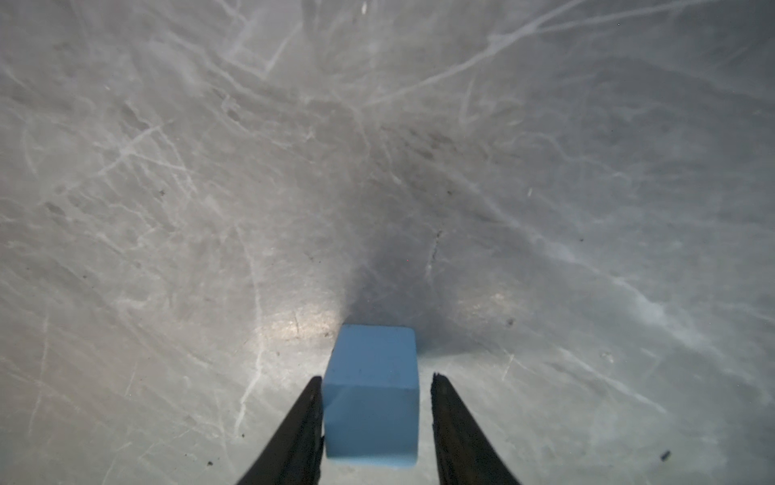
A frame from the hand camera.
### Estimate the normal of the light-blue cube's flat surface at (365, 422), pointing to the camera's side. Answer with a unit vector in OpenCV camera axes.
(-0.02, 0.15, -0.99)

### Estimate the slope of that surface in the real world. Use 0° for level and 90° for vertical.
8°

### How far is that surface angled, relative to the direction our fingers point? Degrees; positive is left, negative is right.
4

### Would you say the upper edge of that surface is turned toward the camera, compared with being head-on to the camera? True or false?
True

